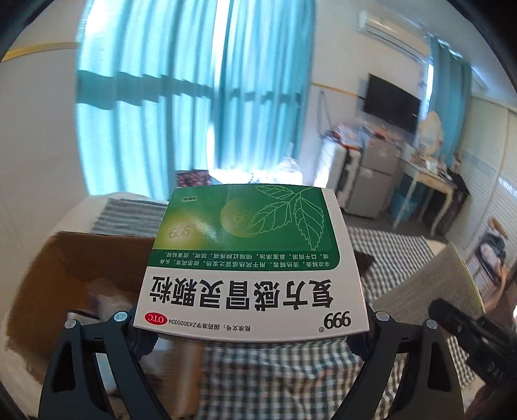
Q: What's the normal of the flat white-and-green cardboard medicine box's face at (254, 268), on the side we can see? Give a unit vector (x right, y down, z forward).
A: [0.01, -0.67, -0.74]
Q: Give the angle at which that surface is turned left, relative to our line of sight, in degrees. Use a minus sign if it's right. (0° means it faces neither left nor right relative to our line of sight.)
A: 0
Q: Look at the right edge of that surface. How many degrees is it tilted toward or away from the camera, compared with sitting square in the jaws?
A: 2° toward
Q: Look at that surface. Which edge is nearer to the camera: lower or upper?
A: lower
